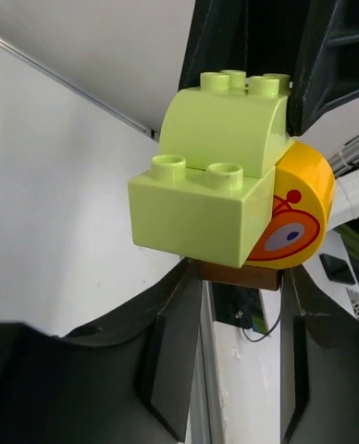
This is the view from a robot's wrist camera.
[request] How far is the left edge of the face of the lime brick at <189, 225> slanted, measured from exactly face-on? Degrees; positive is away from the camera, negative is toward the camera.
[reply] 26
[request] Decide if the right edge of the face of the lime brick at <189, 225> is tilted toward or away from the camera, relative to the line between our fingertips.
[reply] toward
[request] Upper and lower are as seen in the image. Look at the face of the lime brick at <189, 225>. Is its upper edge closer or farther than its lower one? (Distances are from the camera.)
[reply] closer
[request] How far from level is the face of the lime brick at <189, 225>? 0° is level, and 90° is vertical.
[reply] 89 deg
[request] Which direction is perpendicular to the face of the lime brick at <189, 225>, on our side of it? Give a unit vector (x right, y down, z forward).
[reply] [-0.42, 0.41, -0.81]
